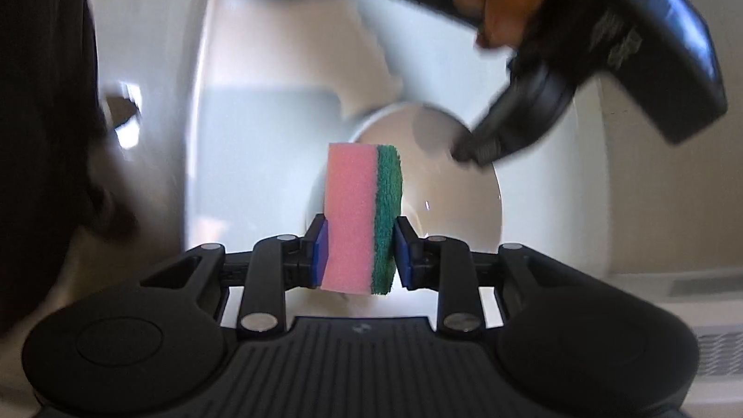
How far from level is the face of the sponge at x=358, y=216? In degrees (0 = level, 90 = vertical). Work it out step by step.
Normal (right, down, forward): (-0.12, 0.03, -0.99)
Up: (0.53, 0.00, -0.85)
Result: 39°
